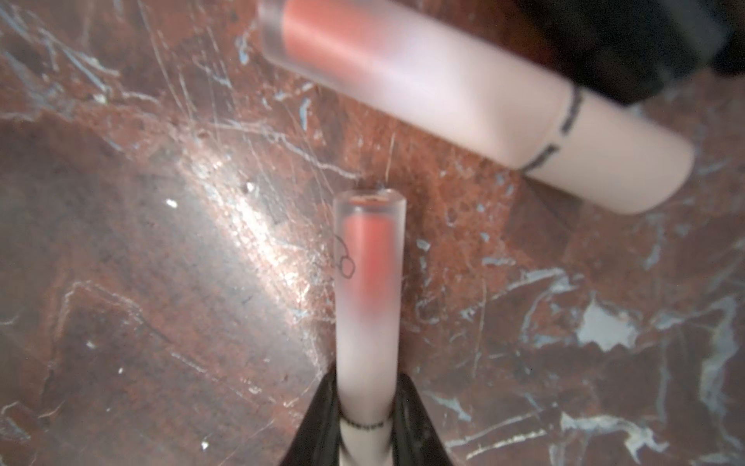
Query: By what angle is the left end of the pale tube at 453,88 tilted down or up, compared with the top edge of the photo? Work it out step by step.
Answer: Ends: left 259,7; right 682,184
Result: Up by 23 degrees
